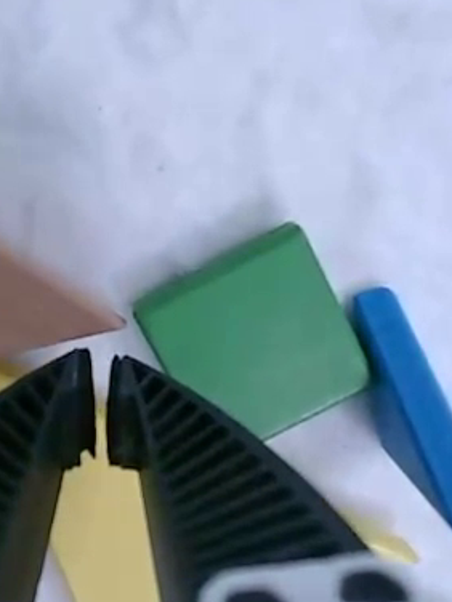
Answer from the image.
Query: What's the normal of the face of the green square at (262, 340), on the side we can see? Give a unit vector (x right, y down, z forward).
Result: [0.14, 0.16, -0.98]
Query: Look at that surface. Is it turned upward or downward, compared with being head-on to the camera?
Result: Down
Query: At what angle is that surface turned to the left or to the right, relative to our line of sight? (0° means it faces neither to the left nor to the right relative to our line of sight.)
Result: 11° right
